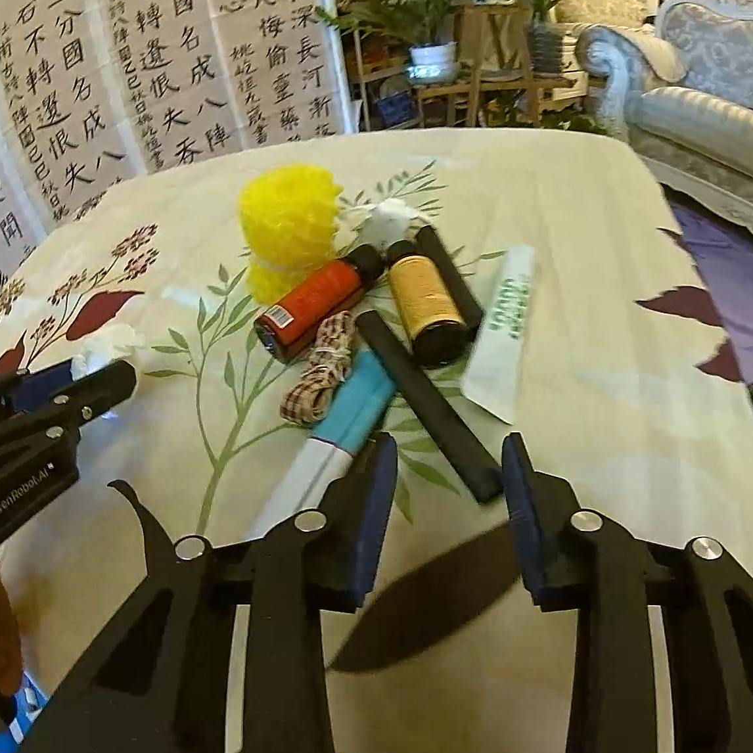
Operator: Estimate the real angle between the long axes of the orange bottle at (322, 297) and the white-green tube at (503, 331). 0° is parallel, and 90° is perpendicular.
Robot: 19 degrees
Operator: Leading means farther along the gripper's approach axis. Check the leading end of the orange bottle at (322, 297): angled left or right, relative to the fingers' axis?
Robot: right
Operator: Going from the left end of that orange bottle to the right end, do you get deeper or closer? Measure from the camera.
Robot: deeper
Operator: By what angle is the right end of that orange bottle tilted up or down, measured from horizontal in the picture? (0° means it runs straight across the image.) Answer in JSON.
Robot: {"direction": "up", "degrees": 40}
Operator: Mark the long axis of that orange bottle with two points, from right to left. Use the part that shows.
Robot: (381, 251) and (265, 346)
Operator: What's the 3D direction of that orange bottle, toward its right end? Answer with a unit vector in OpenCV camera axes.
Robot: [0.63, -0.66, 0.40]
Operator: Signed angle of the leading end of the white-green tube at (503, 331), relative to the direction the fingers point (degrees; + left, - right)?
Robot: -18
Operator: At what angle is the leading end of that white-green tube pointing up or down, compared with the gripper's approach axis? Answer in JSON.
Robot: {"direction": "up", "degrees": 37}
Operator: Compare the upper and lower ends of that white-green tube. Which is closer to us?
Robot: lower
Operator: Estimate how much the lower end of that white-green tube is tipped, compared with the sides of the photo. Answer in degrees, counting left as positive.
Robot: 13
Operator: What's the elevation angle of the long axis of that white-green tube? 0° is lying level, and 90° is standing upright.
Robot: 2 degrees
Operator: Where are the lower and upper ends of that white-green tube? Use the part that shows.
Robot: (482, 418) and (522, 244)
